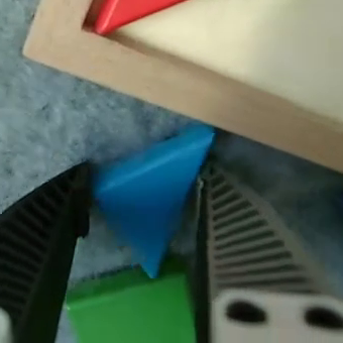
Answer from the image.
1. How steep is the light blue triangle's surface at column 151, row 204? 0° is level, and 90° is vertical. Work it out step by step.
Normal (right, down, forward): (0.12, 0.55, -0.82)
Up: (0.13, 0.55, -0.83)
Result: 1 degree
